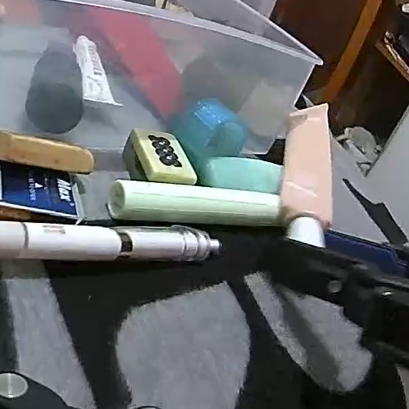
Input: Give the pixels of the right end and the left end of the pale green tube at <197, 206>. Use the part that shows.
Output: <284, 213> and <108, 200>
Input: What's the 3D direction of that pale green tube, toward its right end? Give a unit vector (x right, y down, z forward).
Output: [0.76, 0.06, 0.64]
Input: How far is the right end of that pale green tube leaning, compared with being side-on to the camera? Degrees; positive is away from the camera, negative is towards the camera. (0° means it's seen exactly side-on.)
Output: 41
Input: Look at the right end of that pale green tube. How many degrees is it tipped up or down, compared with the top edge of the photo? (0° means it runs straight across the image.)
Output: 4 degrees down.
